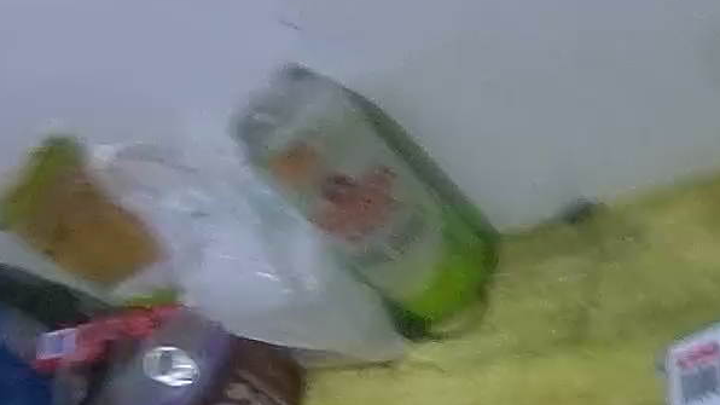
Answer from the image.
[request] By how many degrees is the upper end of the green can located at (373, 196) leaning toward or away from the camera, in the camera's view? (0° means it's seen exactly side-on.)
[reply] toward by 25°
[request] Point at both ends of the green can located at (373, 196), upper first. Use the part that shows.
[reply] (266, 82) and (481, 311)
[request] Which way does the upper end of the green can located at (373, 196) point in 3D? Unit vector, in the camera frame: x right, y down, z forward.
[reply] x=-0.63, y=-0.66, z=-0.41
